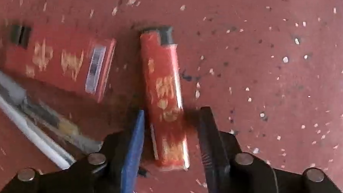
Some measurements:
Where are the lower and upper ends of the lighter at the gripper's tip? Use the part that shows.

173,172 and 153,28

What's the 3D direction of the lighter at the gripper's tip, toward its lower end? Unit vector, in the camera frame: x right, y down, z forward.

[0.14, 0.99, 0.07]

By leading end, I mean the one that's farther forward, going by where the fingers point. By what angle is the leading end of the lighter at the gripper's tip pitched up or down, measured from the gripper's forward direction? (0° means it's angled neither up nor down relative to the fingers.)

Up by 69°

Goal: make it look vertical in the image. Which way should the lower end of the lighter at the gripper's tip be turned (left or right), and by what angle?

Turn it left by 8°

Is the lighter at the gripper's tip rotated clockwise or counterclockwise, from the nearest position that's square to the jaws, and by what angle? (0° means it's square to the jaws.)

Counterclockwise by 9°

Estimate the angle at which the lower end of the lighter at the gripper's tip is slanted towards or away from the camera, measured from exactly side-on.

Away from the camera by 5°

